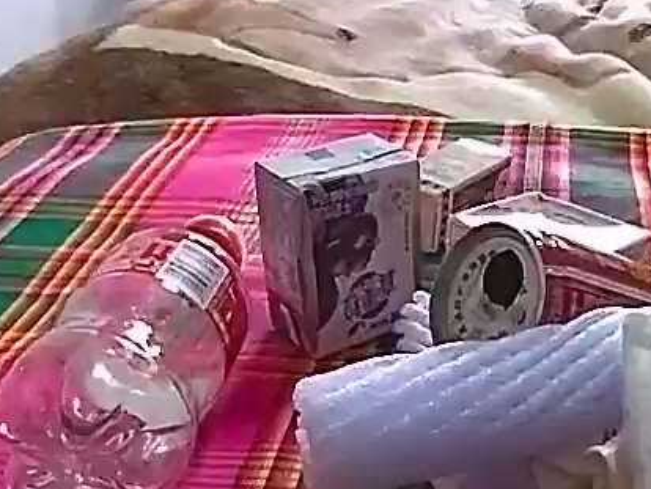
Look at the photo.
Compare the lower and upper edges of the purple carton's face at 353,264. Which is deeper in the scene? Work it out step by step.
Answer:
Normal (right, down, forward): (0.44, 0.34, -0.83)
Result: the lower edge
